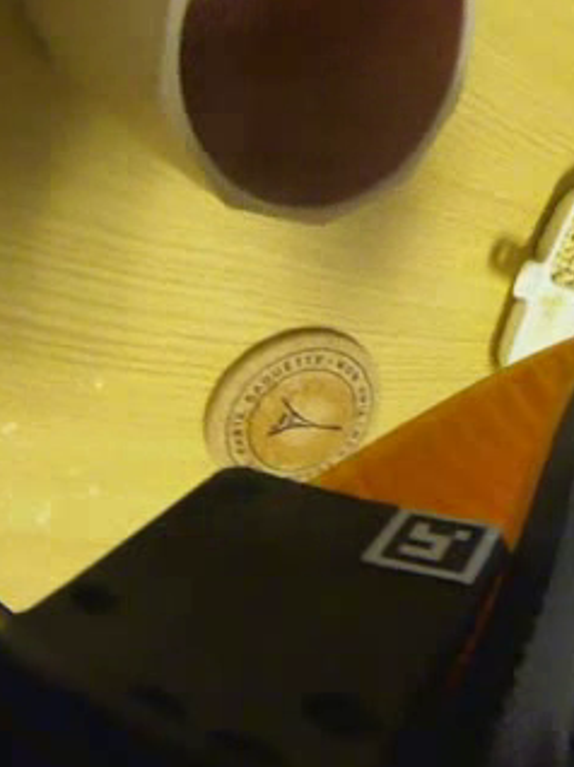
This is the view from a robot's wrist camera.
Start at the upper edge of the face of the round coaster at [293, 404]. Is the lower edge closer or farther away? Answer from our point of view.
farther away

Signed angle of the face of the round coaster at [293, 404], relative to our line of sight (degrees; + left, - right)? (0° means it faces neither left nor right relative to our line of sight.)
-41

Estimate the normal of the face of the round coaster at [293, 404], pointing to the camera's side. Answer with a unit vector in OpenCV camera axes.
x=0.62, y=0.30, z=-0.73

